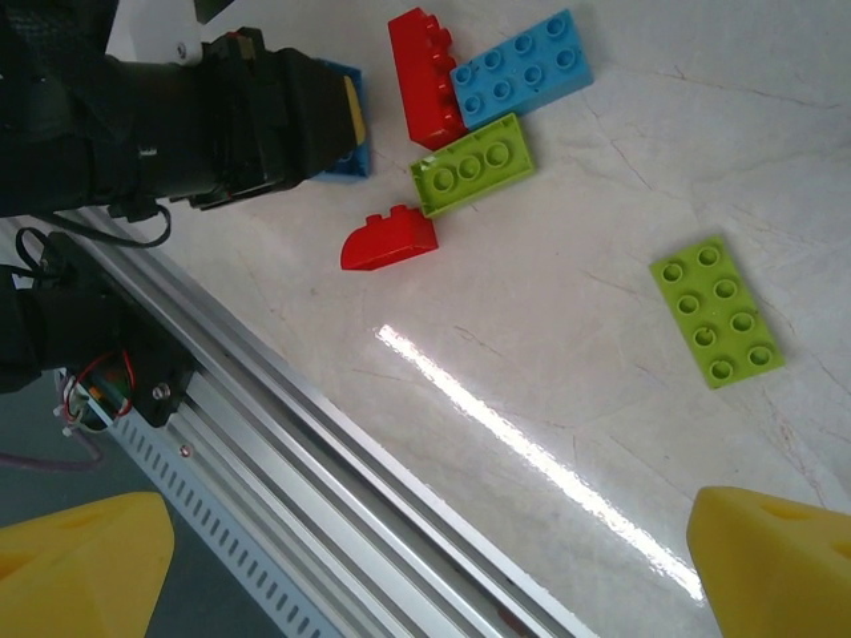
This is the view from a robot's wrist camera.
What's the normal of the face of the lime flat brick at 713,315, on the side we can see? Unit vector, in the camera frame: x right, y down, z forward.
x=-0.41, y=0.05, z=-0.91
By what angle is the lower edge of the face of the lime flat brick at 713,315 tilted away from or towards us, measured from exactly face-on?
Away by 2 degrees
